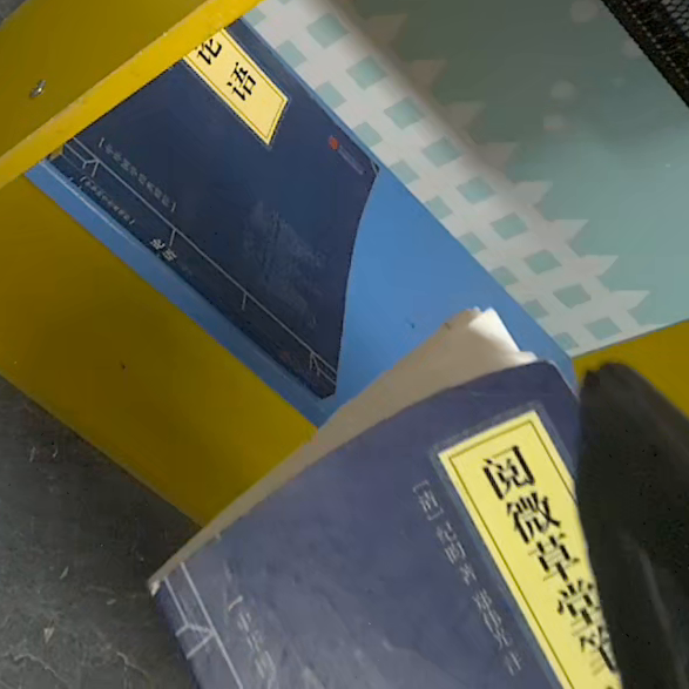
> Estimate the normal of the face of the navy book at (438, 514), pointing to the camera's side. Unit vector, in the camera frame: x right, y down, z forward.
x=0.22, y=0.20, z=-0.95
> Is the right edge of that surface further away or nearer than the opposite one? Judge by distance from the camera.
Further away.
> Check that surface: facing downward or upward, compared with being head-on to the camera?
Downward.
